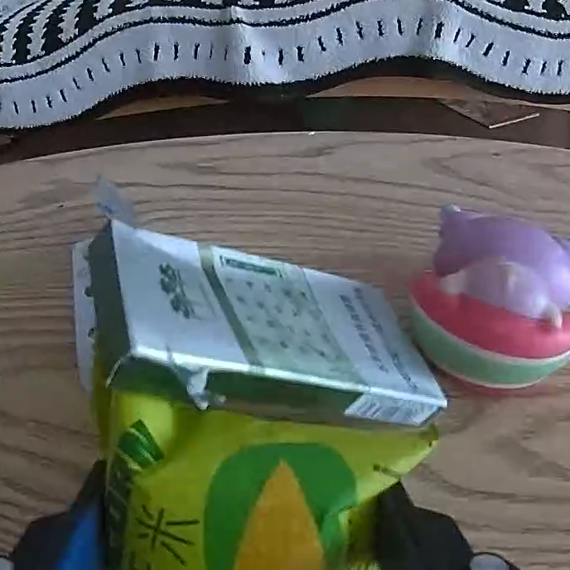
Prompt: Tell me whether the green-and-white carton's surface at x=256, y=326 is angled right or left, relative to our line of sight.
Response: Right

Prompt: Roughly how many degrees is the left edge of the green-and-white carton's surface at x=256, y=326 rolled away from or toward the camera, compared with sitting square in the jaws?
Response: Toward the camera by 20 degrees

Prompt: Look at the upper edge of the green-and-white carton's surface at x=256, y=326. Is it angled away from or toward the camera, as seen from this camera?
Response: Away from the camera

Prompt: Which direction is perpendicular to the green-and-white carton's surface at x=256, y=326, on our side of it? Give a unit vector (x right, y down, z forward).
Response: (0.38, -0.79, -0.47)

